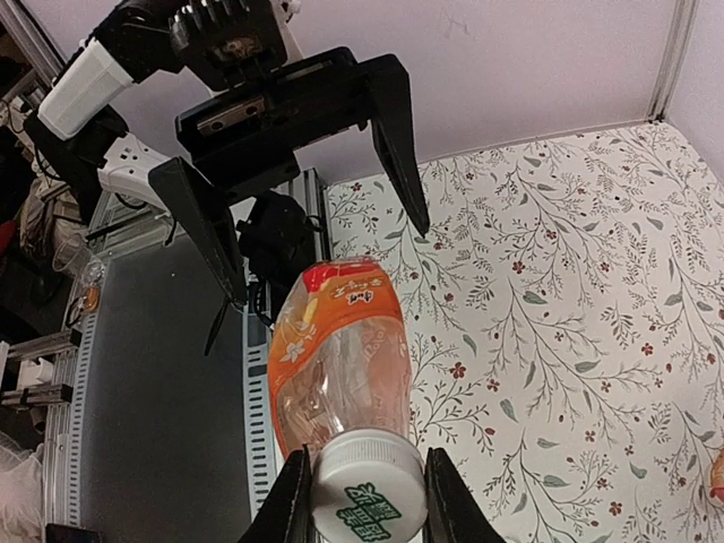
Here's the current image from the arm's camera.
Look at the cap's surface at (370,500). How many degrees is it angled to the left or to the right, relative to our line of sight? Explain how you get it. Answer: Normal (right, down, forward): (0.00, -0.03, -1.00)
Result: 1 degree to the right
